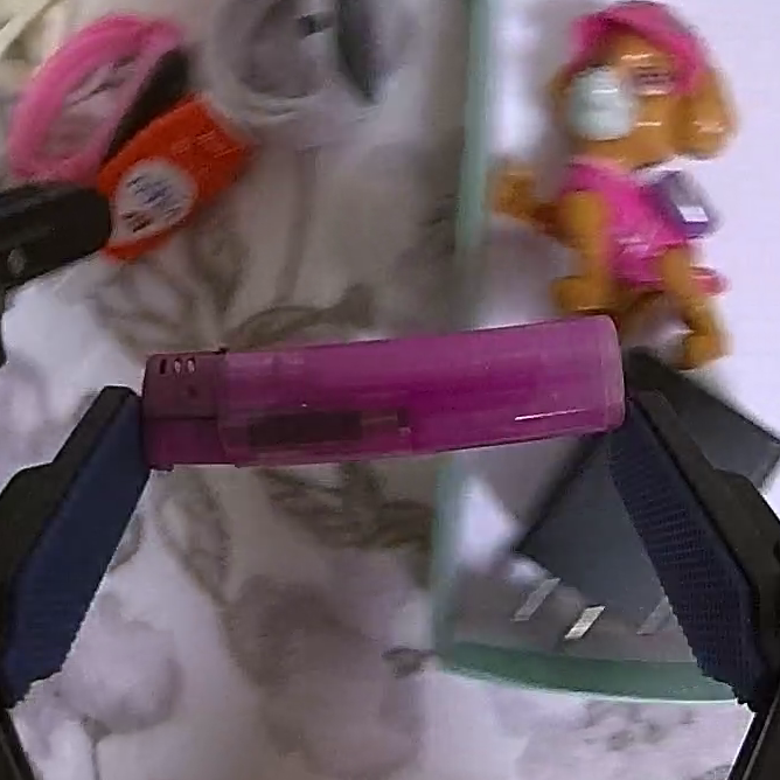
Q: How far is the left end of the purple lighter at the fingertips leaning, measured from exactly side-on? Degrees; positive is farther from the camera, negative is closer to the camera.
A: 3
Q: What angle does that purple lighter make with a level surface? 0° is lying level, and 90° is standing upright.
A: 9°.
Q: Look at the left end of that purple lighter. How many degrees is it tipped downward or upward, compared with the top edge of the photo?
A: 5° down.
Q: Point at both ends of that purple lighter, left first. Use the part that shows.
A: column 141, row 413 and column 622, row 375
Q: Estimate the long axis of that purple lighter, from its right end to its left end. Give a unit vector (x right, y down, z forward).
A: (-1.00, 0.08, 0.03)
